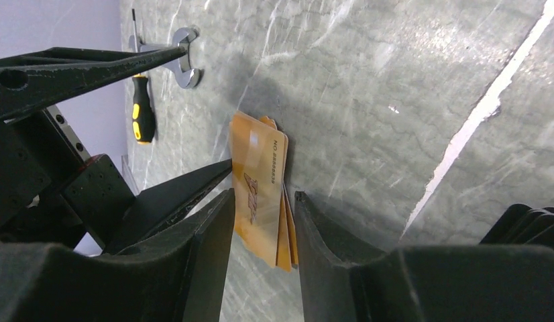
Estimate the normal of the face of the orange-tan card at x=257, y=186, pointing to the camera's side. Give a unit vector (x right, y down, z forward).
(-0.78, 0.16, -0.60)

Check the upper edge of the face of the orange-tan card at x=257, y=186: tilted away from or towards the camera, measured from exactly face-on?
towards

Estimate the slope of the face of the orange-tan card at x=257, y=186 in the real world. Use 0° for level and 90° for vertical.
2 deg

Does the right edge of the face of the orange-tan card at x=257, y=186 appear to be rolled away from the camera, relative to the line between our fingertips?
no

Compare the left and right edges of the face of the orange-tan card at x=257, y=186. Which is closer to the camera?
right

